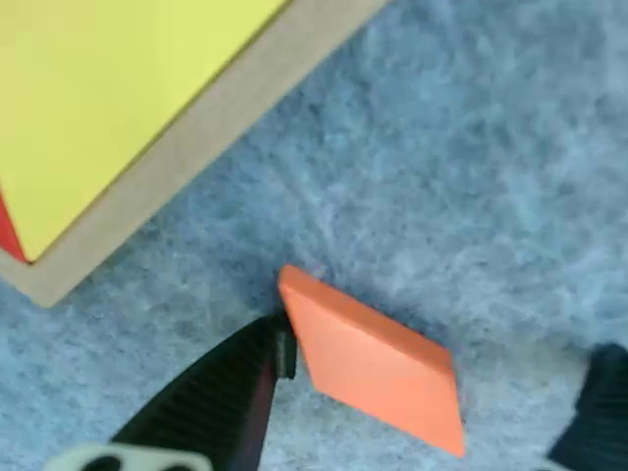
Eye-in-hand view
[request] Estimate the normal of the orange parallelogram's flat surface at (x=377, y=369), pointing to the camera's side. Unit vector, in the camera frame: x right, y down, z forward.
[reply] x=-0.18, y=0.49, z=-0.85
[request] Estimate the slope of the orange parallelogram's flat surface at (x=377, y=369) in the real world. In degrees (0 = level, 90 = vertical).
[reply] 2°
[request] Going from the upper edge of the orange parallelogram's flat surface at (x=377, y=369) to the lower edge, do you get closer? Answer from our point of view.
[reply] No
